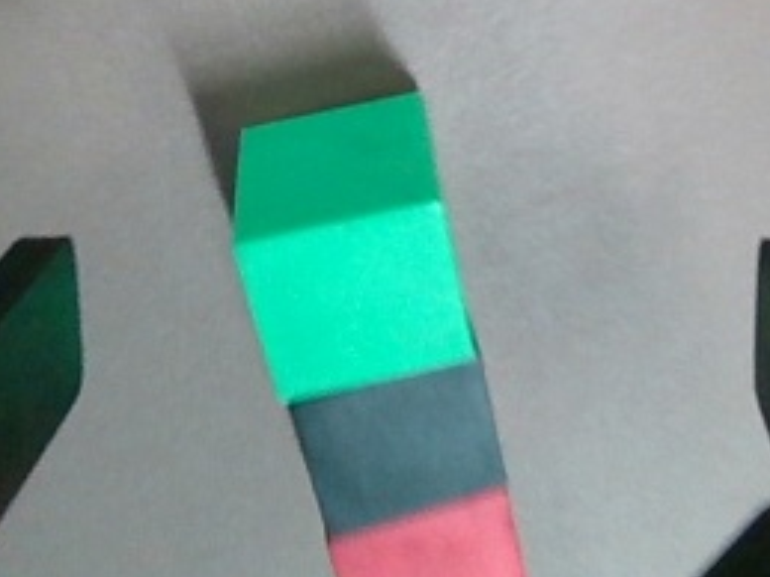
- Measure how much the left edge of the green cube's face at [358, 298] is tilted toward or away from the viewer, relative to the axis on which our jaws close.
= toward the viewer by 8°
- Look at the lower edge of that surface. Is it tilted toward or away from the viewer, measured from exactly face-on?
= away from the viewer
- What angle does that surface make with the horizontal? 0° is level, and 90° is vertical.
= 4°
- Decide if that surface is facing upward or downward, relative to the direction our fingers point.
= downward
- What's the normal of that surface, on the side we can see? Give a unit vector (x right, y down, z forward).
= [0.05, 0.57, -0.82]
